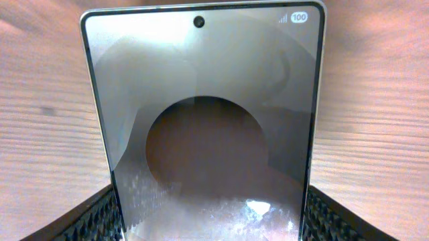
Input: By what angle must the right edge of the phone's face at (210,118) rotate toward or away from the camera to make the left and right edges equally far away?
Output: turn it 4° away from the camera
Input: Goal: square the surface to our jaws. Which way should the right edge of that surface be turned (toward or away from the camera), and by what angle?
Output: turn it 2° away from the camera
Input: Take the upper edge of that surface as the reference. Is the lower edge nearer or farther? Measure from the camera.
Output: farther
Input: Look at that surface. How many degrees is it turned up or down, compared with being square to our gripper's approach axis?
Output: 8° up
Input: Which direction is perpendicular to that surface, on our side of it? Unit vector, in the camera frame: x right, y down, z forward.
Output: (-0.05, 0.31, -0.95)
